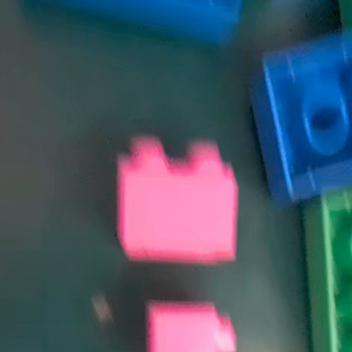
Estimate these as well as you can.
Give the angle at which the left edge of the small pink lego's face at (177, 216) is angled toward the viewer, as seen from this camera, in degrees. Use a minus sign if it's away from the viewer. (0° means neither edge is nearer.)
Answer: 4
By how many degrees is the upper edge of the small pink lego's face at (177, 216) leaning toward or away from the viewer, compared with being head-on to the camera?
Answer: toward by 8°
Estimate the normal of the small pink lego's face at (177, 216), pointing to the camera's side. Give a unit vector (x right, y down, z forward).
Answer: x=0.08, y=0.07, z=-0.99
